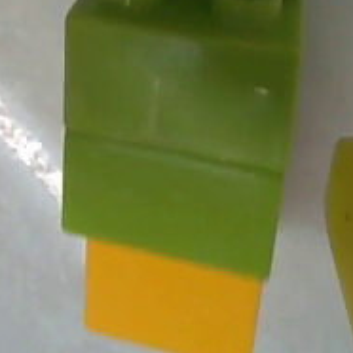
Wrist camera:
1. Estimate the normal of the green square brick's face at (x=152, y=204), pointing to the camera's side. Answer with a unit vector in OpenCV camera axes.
[-0.18, 0.61, -0.77]
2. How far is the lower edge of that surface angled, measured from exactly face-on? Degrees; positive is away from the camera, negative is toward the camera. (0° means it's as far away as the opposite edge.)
40
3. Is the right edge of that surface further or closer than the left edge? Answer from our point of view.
Closer.
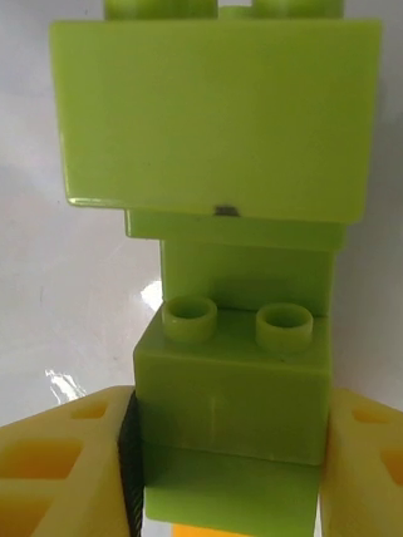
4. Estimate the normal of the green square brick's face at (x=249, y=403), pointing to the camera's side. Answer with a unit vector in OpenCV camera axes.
[-0.21, 0.33, -0.92]
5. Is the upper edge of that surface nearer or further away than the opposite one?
Nearer.
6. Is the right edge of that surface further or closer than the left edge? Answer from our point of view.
Closer.
